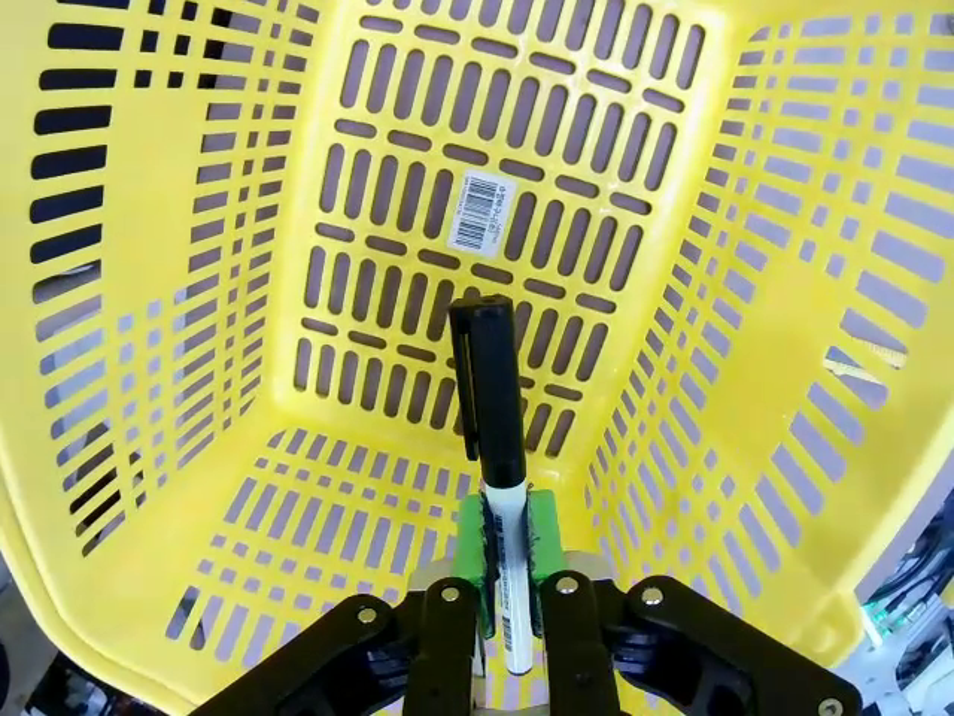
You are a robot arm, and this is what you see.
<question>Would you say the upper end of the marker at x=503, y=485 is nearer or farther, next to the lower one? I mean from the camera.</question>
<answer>nearer</answer>
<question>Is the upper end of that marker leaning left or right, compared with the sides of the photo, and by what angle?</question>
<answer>6° left</answer>
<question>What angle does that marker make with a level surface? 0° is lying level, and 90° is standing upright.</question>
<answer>7°</answer>
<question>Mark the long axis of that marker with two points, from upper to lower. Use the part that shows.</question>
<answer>x=481, y=296 and x=524, y=674</answer>
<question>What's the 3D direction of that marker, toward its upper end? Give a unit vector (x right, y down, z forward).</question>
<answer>[-0.12, -0.95, -0.29]</answer>
